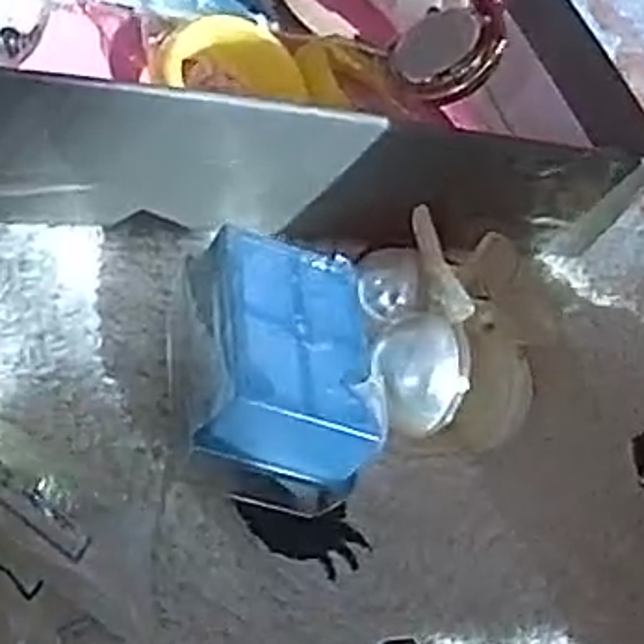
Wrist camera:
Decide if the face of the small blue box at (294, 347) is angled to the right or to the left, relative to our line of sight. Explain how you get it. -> Normal (right, down, forward): (0.50, -0.59, -0.63)
Result: right
